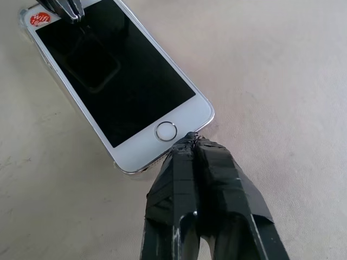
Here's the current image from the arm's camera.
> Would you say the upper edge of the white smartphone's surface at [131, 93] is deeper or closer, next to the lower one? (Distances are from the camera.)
Deeper.
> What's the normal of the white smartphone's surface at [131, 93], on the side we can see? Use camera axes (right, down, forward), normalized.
(0.06, -0.33, -0.94)
